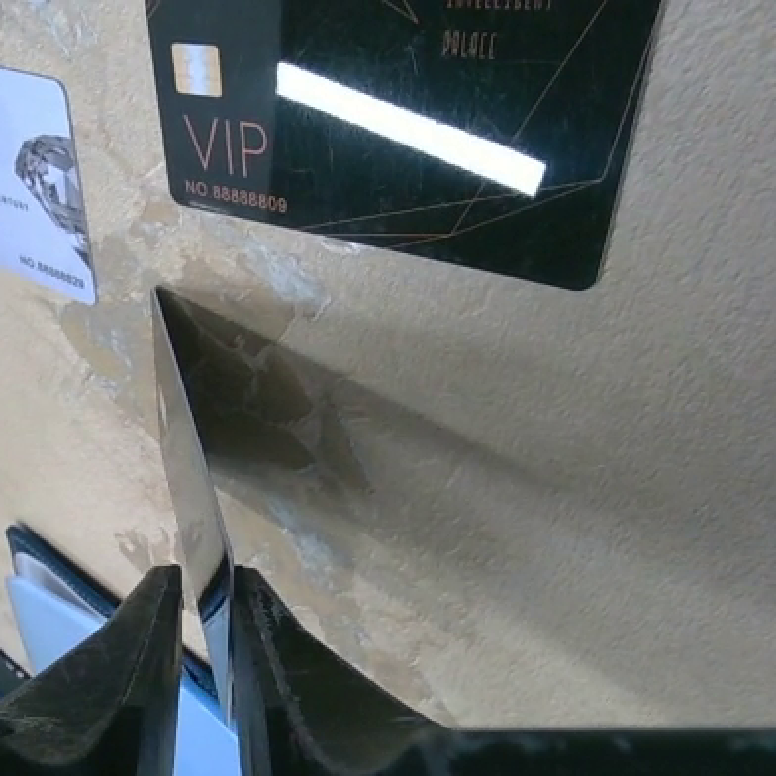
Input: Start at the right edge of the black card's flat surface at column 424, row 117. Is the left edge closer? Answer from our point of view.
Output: No
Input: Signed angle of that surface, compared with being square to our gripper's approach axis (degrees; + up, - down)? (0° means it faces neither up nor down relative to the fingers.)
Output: 5
